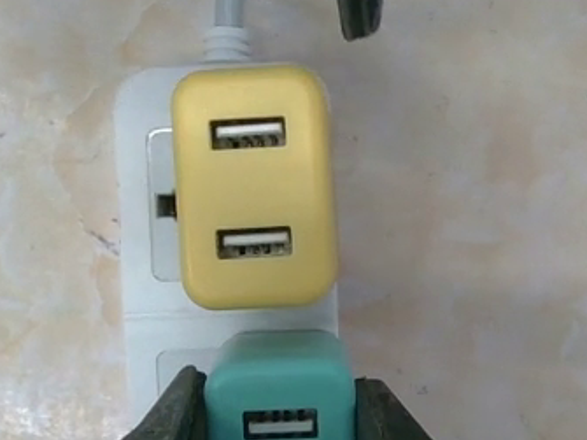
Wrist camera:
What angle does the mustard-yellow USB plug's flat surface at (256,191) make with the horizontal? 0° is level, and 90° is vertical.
3 deg
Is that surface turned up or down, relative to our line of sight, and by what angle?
up by 4 deg
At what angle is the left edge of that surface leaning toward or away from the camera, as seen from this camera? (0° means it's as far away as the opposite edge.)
away by 4 deg
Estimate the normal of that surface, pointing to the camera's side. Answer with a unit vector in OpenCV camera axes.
[-0.02, -0.03, -1.00]
